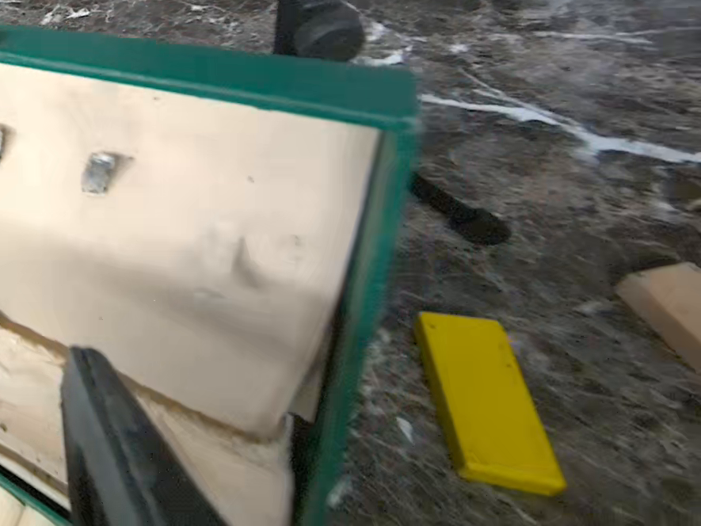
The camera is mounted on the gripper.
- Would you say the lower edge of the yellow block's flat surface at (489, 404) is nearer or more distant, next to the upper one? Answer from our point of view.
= Nearer.
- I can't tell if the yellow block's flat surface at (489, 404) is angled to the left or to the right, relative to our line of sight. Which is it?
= Right.
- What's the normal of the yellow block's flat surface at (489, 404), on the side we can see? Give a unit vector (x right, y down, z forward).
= [0.17, -0.48, -0.86]
